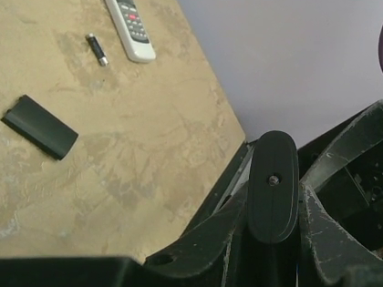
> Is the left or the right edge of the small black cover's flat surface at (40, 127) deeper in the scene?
Right.
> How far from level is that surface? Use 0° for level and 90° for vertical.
4°.
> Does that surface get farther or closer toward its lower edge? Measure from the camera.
Closer.
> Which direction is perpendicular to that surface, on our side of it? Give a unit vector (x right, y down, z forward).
(0.75, -0.36, -0.55)
